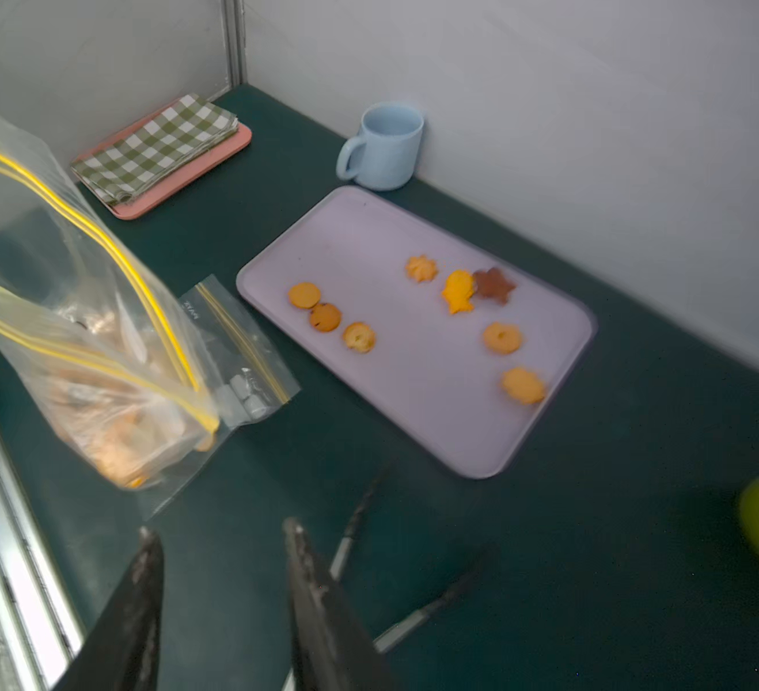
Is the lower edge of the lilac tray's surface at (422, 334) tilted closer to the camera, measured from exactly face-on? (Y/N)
Y
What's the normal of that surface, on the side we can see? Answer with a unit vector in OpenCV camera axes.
[0.21, -0.54, -0.82]
